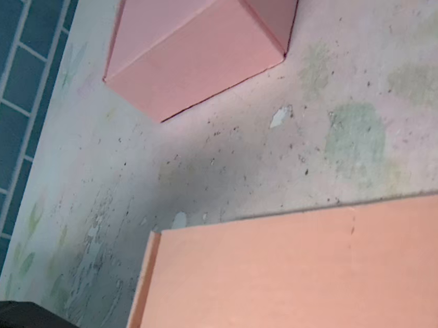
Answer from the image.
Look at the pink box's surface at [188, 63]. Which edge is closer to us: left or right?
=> right
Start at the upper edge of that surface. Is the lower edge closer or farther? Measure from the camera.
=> farther
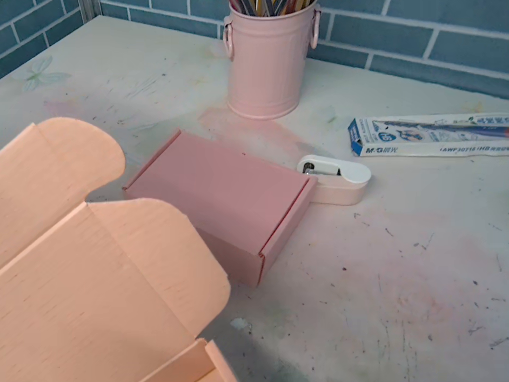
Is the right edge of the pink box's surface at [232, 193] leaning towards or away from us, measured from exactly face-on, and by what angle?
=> away by 3 degrees
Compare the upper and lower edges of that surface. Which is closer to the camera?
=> lower
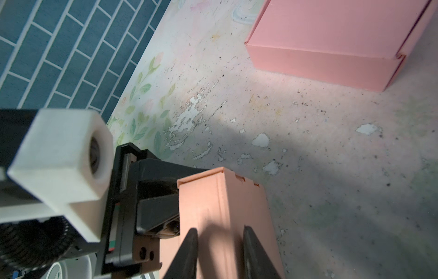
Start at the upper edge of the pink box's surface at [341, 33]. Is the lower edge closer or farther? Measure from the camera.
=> closer
